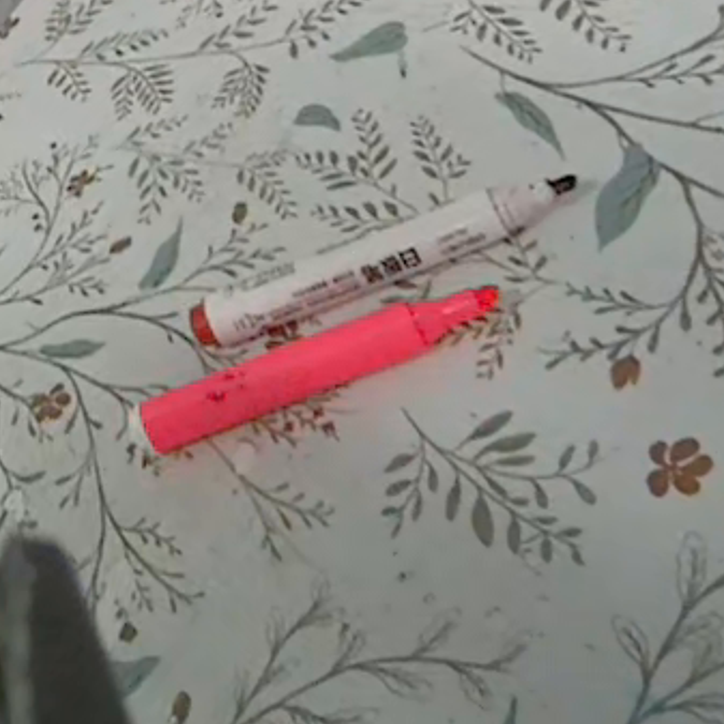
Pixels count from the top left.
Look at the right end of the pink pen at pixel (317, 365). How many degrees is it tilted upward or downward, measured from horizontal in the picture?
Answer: up by 21°
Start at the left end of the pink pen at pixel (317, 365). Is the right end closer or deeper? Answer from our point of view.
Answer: closer
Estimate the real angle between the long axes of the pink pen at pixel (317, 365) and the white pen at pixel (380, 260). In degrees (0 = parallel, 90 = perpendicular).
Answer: 2°
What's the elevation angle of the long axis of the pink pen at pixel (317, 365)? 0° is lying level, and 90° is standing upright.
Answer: 2°
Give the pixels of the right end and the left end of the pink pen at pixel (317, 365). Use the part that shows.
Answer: (501, 295) and (141, 432)
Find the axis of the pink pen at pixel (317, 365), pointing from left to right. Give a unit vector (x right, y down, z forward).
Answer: (0.92, -0.37, -0.14)
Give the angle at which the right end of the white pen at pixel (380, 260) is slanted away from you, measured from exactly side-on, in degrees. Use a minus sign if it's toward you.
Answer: -8
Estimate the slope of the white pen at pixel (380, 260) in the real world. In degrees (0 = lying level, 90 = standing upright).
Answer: 0°
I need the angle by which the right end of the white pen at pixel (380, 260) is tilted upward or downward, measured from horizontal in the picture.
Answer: up by 22°
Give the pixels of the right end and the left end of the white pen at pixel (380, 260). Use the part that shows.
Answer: (578, 181) and (193, 335)
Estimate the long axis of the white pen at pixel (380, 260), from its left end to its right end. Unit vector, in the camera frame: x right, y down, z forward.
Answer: (0.92, -0.37, -0.17)
